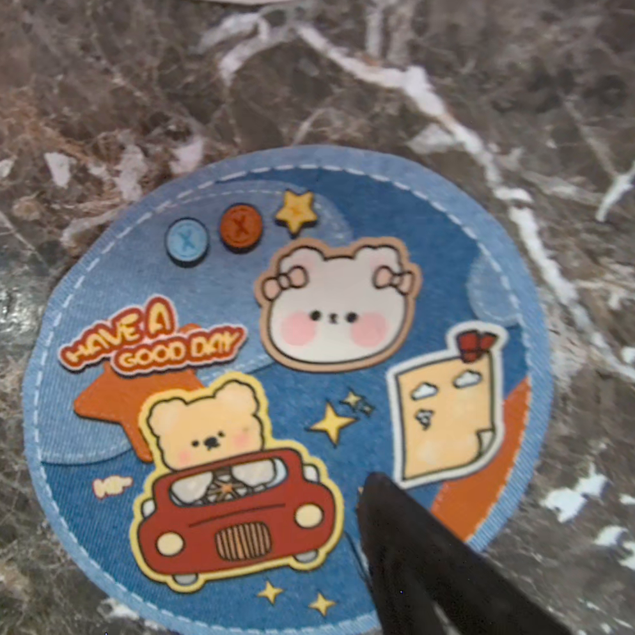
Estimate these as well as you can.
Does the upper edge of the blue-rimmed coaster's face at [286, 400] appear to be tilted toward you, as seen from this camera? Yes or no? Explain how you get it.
Normal (right, down, forward): [0.34, 0.36, -0.87]
Result: yes

